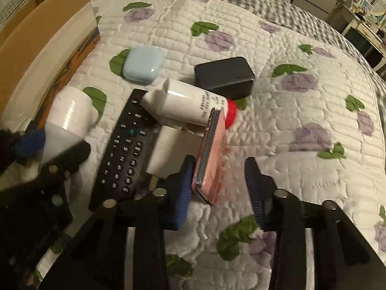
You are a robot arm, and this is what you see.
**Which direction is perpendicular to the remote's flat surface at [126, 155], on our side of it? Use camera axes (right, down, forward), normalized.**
(0.31, -0.36, -0.88)

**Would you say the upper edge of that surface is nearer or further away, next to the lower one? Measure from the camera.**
Further away.

